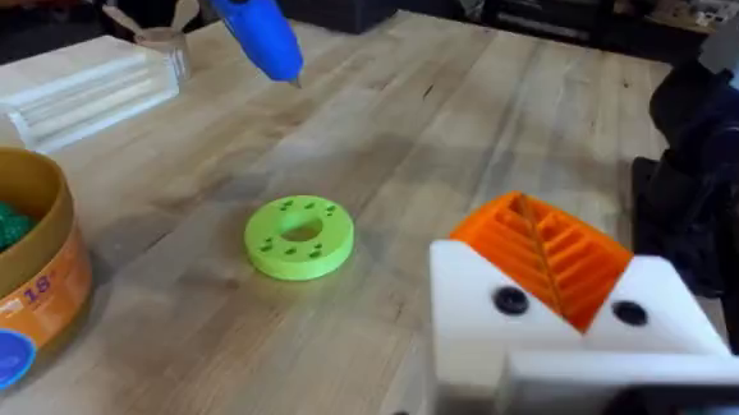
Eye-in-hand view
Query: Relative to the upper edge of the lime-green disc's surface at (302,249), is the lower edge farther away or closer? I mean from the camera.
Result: Closer.
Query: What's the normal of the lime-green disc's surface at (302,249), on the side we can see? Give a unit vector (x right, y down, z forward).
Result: [-0.01, -0.77, -0.64]
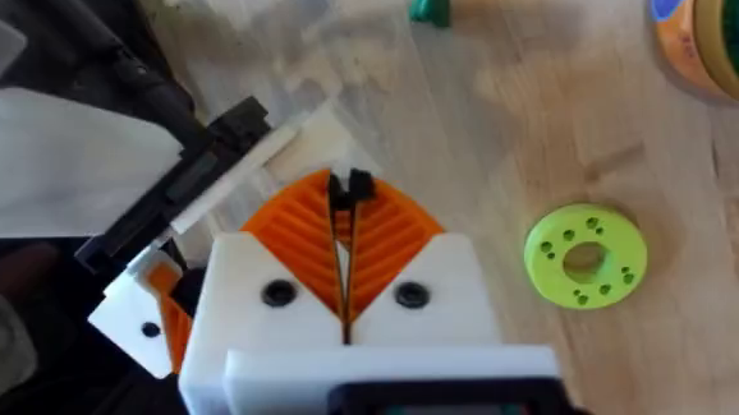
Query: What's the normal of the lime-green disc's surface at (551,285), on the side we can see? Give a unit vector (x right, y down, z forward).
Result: [-0.06, 0.28, -0.96]
